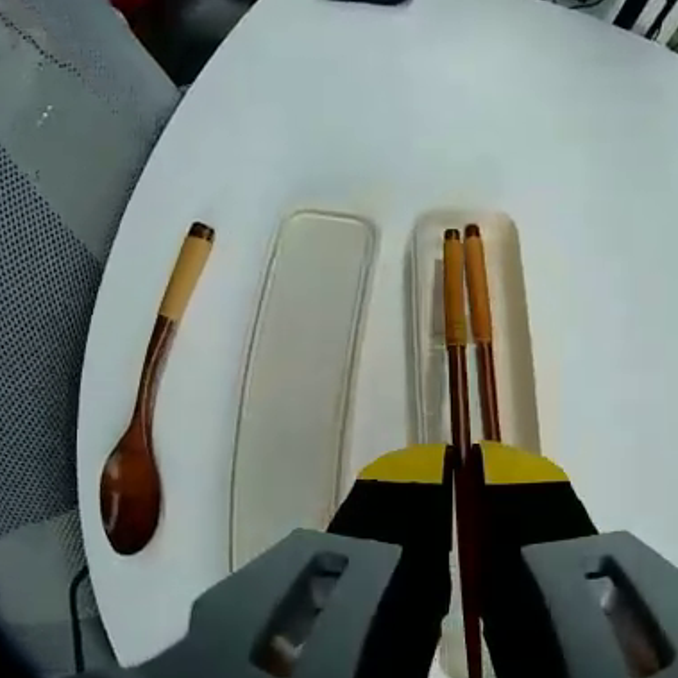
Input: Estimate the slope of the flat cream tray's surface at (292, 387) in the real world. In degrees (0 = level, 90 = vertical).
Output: 0 degrees
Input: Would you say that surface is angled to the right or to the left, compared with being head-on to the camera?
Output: Left
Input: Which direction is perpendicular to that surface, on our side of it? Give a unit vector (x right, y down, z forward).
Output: (-0.10, -0.21, -0.97)
